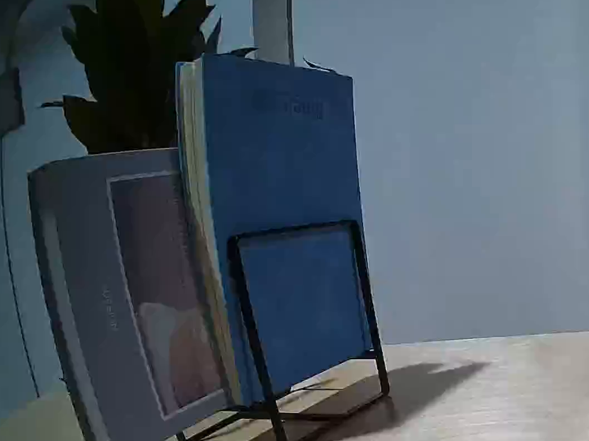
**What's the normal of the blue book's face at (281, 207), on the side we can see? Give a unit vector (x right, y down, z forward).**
x=0.74, y=-0.05, z=-0.67

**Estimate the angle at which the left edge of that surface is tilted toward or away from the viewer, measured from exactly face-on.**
Toward the viewer by 47 degrees.

